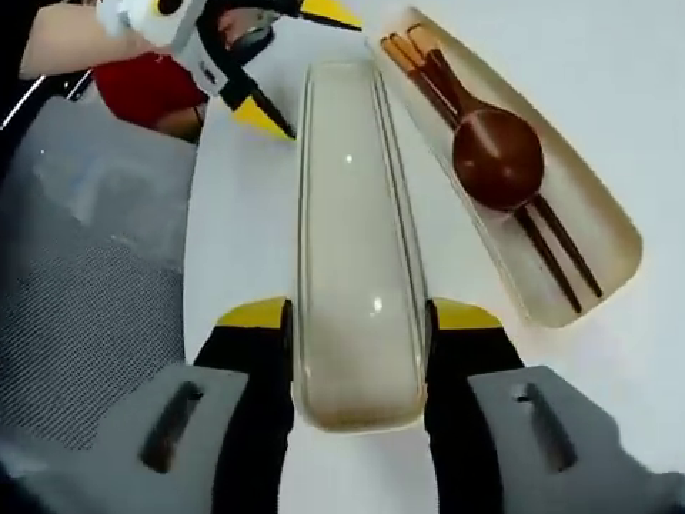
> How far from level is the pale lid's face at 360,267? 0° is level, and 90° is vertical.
26°
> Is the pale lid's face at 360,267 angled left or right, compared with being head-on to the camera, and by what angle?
left by 6°
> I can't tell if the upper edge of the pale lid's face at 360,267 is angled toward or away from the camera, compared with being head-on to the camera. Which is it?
away
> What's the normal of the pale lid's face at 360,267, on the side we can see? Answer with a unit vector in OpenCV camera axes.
[-0.14, -0.39, -0.91]
